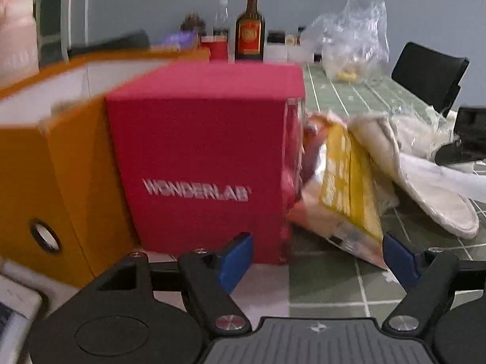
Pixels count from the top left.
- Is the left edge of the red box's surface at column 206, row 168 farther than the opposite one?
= Yes.
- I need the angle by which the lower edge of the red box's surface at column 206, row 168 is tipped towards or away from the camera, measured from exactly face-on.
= Away from the camera by 30°.
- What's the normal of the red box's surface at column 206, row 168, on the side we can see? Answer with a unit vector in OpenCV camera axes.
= [-0.14, 0.53, -0.84]
